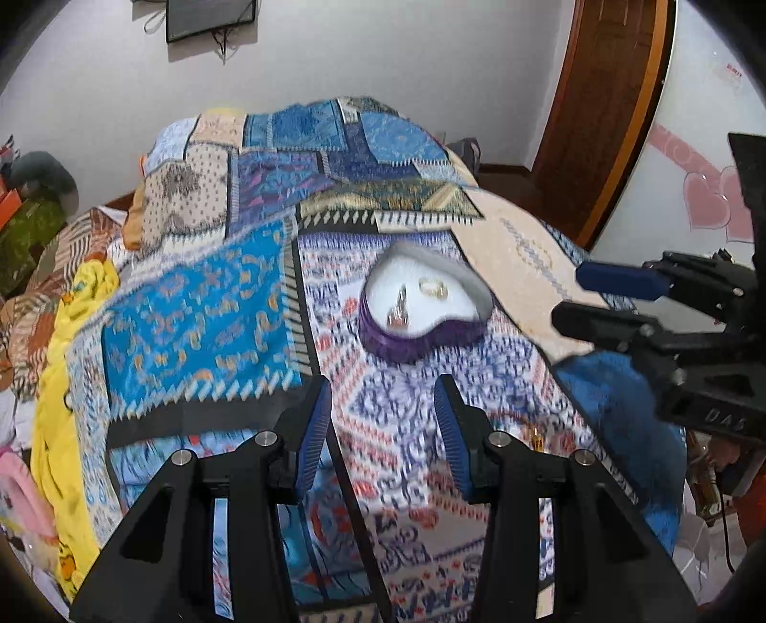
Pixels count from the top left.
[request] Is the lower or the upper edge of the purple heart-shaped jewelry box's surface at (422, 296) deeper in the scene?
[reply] upper
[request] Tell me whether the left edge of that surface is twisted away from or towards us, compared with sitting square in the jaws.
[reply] towards
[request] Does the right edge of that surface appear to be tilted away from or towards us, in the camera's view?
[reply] away
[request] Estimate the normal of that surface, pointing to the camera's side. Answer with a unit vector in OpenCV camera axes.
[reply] (0.21, -0.64, -0.74)
